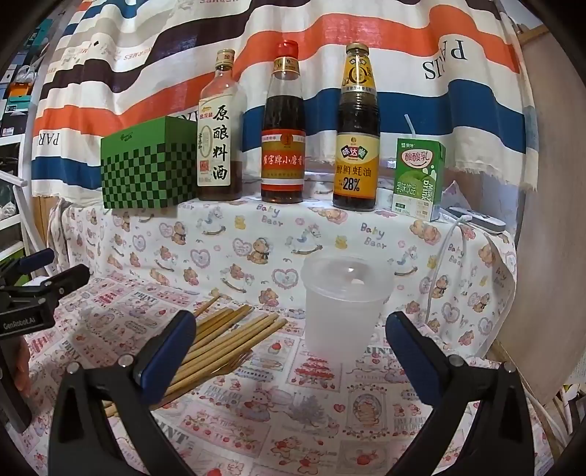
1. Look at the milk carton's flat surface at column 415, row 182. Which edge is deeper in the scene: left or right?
the left edge
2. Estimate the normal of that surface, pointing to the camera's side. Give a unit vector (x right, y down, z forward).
(-0.79, 0.13, -0.60)
